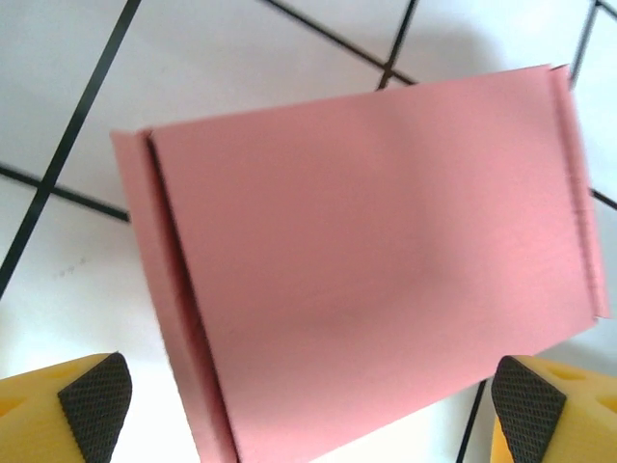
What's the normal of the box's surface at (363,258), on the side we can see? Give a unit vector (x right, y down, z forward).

[0.30, -0.01, -0.95]

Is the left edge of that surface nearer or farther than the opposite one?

nearer

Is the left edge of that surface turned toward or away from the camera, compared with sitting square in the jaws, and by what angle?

18° toward

